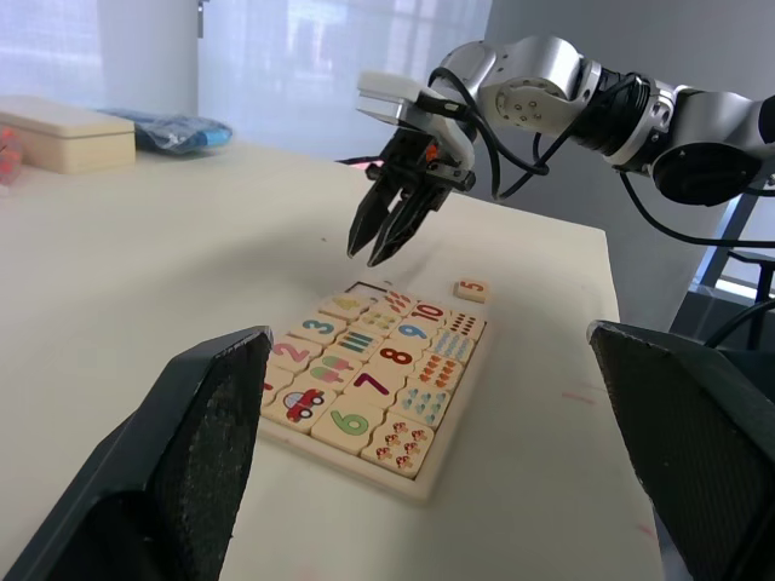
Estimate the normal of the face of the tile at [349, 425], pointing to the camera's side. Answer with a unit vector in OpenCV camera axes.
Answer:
(0.16, -0.89, -0.43)
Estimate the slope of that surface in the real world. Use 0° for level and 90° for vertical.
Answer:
1 degree
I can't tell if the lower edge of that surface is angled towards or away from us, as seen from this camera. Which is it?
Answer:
Towards us
